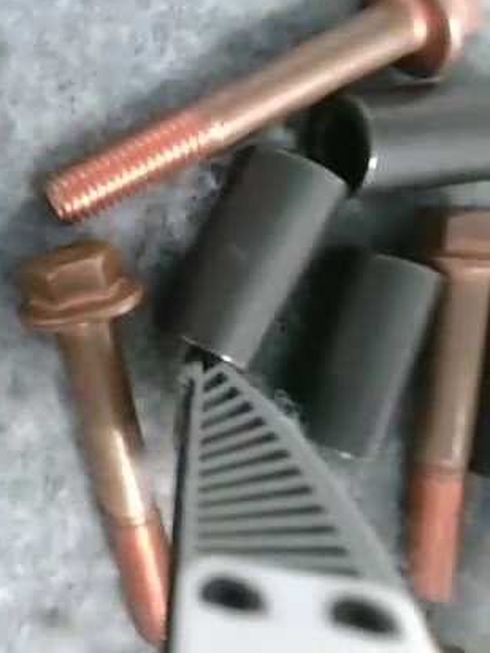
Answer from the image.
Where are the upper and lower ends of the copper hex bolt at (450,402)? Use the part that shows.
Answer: (473,211) and (424,599)
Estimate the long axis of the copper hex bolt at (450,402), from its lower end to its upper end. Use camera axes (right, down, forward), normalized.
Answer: x=0.07, y=-0.97, z=-0.24
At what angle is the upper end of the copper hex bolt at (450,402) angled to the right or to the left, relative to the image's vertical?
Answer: 7° to the right
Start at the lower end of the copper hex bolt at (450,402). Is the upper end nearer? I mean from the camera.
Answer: yes
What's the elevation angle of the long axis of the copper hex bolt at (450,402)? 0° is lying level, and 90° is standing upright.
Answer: 6°
